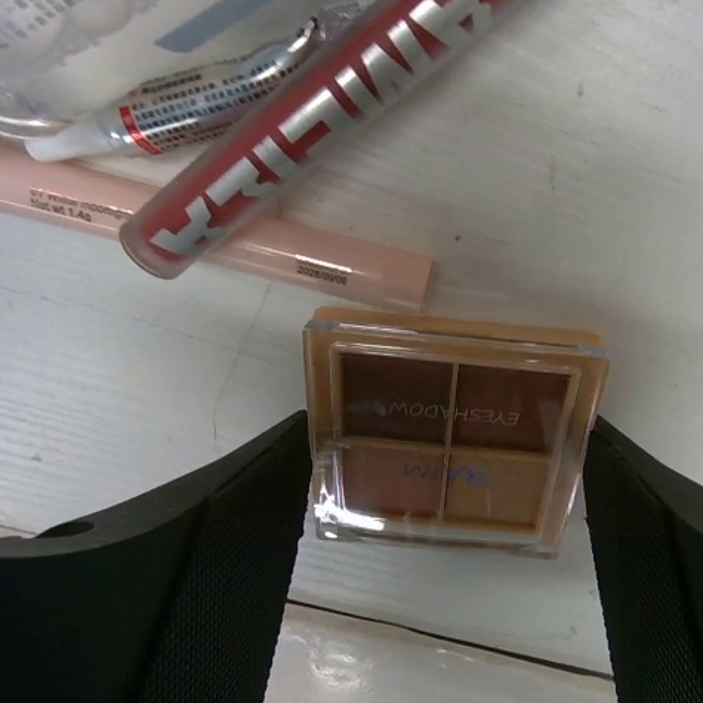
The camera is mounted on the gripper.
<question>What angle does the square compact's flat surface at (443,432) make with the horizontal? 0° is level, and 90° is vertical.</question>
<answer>1°</answer>
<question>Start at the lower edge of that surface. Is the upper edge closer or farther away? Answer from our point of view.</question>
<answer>closer</answer>
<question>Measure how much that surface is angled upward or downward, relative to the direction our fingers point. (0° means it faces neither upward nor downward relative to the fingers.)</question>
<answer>18° upward</answer>
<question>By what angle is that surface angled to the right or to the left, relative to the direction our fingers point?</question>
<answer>1° to the left</answer>
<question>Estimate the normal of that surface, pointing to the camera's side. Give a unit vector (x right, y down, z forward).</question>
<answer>[-0.19, 0.52, -0.83]</answer>
